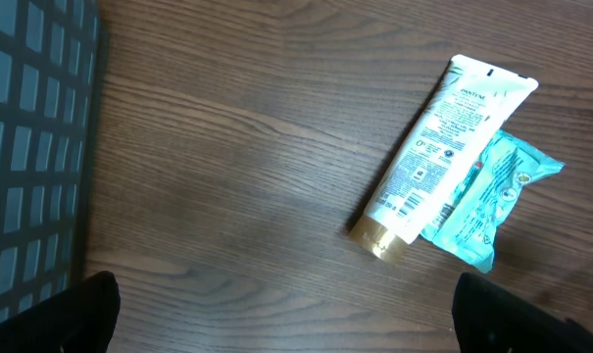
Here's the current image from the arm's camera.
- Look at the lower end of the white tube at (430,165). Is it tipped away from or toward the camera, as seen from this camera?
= Toward the camera.
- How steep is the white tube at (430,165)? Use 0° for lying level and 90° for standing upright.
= 5°.
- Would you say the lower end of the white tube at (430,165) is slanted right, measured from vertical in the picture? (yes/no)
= No.
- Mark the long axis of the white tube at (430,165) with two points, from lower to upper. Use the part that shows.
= (373,252) and (496,64)
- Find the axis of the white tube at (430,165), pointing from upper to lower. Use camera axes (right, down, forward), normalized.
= (-0.58, 0.80, -0.15)
